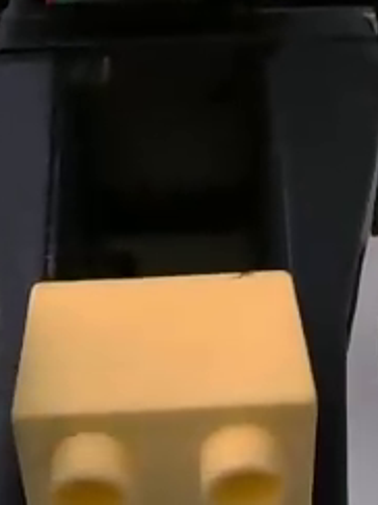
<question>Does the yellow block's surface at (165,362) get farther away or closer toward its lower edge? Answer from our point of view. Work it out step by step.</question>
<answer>Normal (right, down, forward): (-0.03, -0.67, -0.74)
Result: closer</answer>
